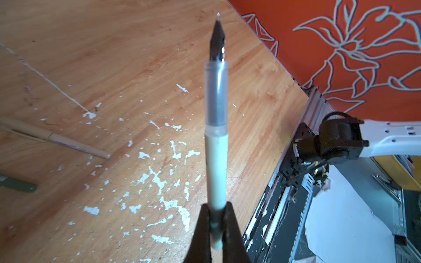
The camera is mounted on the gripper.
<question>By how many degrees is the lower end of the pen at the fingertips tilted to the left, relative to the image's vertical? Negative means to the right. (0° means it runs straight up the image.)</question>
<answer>-1</answer>
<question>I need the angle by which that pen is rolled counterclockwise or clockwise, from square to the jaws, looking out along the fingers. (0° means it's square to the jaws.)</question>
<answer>1 deg CCW</answer>
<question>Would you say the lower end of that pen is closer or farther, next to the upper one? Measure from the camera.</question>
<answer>farther</answer>
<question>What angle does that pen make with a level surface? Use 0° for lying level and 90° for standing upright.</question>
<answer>35 deg</answer>
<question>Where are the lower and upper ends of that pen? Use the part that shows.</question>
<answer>(218, 249) and (215, 13)</answer>
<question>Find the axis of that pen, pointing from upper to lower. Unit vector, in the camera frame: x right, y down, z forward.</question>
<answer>(0.03, 0.94, 0.35)</answer>
